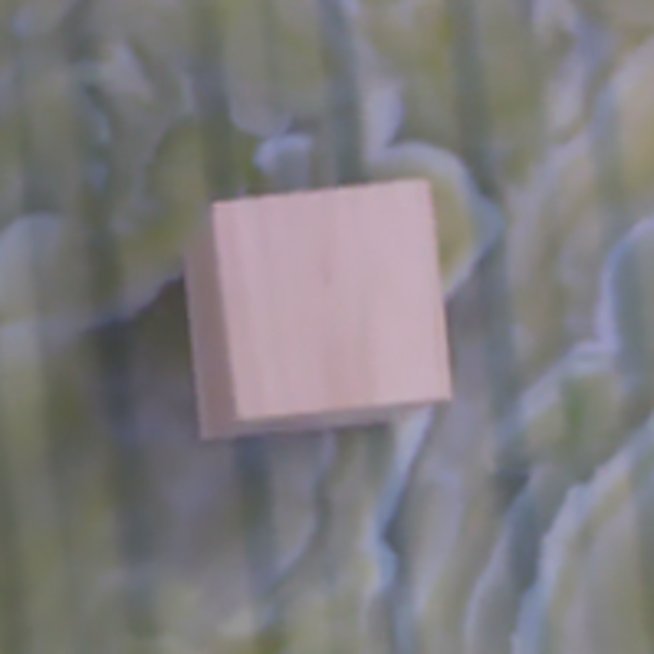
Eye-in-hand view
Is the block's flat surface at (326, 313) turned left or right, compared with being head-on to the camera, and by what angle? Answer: 13 deg right
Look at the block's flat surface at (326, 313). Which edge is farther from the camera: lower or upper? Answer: upper
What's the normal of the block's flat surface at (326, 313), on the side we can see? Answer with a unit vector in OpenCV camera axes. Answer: x=0.22, y=-0.14, z=-0.97
